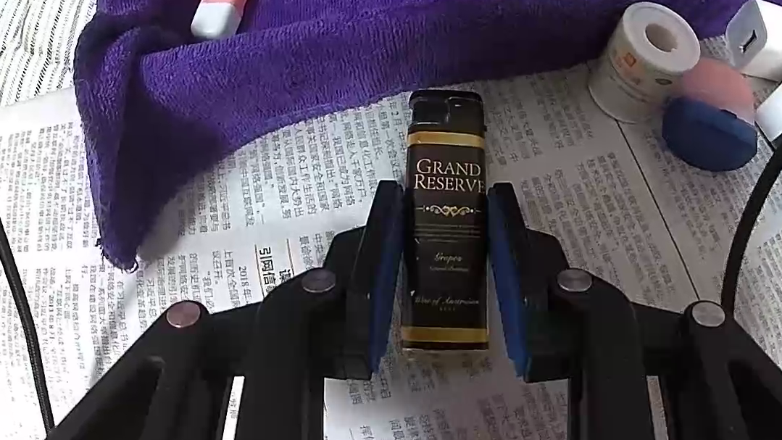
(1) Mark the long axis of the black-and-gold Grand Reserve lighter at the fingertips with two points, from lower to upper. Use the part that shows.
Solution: x=446, y=350 and x=445, y=90
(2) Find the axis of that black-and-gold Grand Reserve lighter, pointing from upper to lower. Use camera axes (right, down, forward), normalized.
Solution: x=-0.04, y=0.98, z=-0.22
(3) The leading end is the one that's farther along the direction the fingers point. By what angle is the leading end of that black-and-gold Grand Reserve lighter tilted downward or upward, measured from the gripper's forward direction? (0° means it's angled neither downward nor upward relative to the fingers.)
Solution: Upward by 45 deg.
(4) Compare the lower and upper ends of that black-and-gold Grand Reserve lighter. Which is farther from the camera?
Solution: The upper end.
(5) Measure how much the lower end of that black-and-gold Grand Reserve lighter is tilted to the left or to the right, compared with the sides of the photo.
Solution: 0 deg.
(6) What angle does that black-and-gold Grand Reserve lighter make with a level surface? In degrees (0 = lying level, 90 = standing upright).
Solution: 1 deg.
